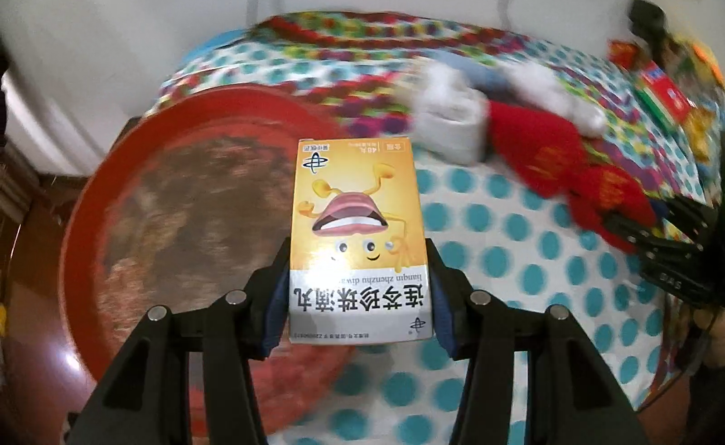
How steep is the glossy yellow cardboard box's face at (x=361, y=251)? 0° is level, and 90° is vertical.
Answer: 7 degrees
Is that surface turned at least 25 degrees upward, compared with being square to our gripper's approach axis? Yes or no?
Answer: yes
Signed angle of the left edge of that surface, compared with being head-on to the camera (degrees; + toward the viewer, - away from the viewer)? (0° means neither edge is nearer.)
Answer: 0
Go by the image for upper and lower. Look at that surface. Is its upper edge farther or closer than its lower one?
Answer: farther
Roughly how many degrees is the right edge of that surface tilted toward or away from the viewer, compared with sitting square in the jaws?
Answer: toward by 1 degree
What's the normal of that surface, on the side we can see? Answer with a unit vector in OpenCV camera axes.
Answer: [0.01, -0.32, -0.95]
